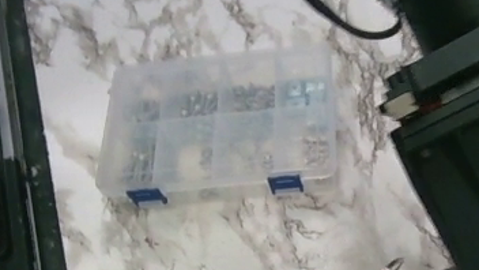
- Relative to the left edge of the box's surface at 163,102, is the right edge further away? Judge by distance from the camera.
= no
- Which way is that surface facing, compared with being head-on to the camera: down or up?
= up
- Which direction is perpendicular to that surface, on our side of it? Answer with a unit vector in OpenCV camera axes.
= (-0.22, -0.61, -0.76)
